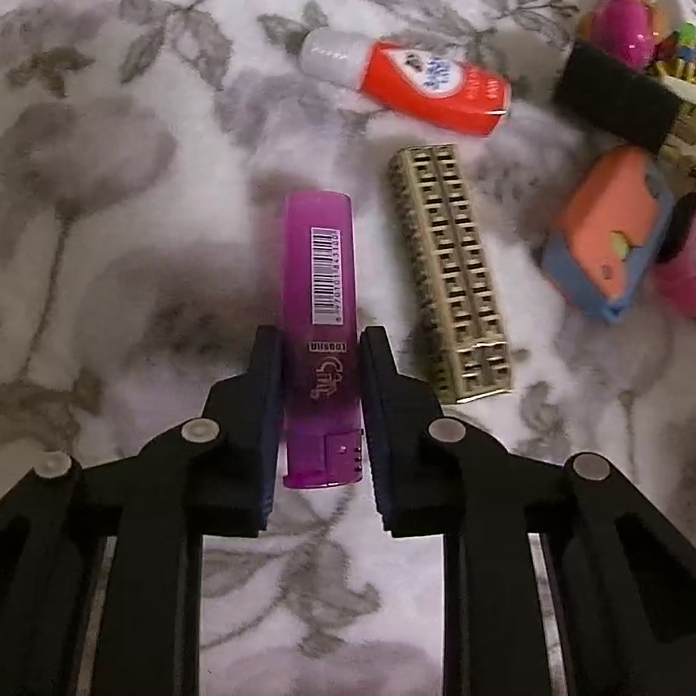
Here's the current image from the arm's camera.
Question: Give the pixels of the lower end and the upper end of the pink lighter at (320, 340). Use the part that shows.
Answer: (320, 488) and (320, 191)

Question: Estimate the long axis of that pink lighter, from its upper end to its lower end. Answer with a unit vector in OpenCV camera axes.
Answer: (0.01, 1.00, -0.05)

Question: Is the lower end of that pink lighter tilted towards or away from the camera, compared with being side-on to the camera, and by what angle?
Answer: 4° towards the camera.

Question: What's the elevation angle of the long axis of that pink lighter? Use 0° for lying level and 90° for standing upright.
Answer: 4°.

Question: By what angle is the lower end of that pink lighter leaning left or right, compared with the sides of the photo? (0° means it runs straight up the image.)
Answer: 0°.

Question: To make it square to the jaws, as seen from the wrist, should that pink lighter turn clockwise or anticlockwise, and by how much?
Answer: 0°.

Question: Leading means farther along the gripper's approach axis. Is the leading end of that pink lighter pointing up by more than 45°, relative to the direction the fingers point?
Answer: Yes.

